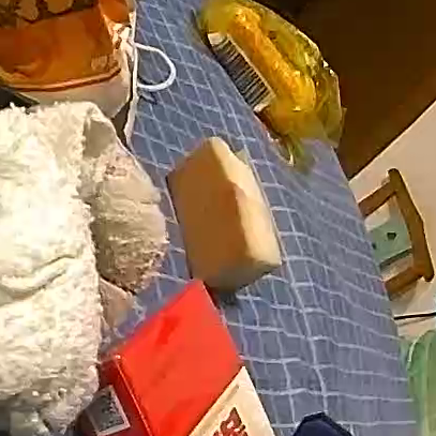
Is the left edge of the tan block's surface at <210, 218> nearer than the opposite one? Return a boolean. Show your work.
Normal (right, down, forward): (-0.51, -0.26, -0.82)
Result: False
